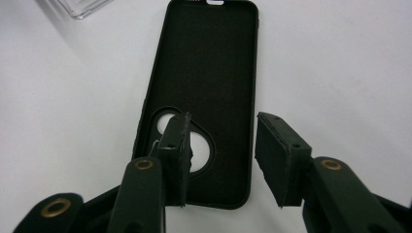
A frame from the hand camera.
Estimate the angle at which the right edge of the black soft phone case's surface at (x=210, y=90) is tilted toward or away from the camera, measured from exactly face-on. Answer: 1° toward
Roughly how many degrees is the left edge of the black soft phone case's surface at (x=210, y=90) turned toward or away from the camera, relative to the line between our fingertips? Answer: 3° away
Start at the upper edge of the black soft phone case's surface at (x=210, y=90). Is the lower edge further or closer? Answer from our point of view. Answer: Closer
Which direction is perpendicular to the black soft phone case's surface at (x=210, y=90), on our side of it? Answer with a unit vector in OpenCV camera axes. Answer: x=-0.04, y=-0.31, z=-0.95
